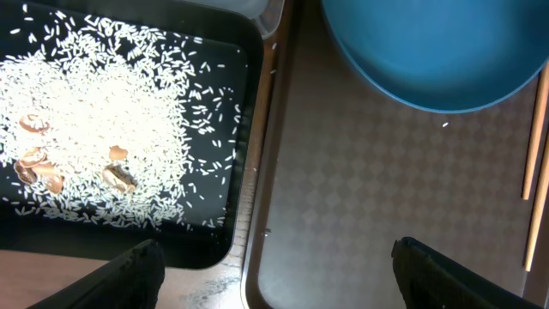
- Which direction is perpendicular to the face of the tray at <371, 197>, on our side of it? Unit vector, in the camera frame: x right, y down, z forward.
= x=0.10, y=0.06, z=-0.99
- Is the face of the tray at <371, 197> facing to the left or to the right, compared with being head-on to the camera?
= Right
